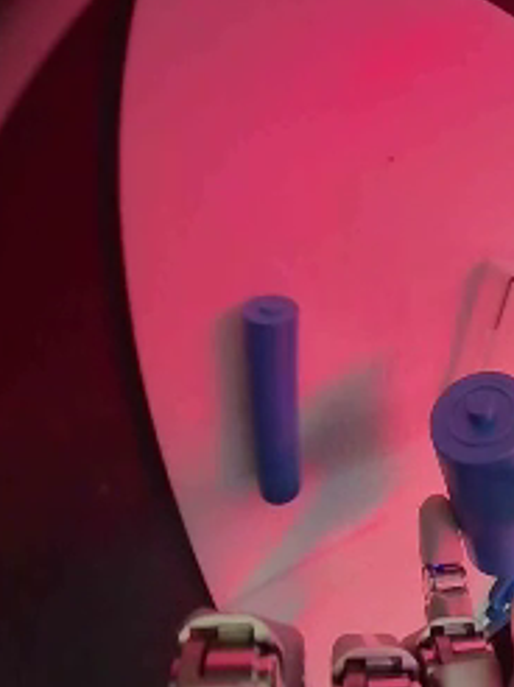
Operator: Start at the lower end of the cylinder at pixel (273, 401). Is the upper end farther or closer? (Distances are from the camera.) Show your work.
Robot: Ends: upper (272, 295); lower (281, 503)
Axis, lower to upper (right, down, forward): (-0.07, -0.89, -0.44)
Result: closer
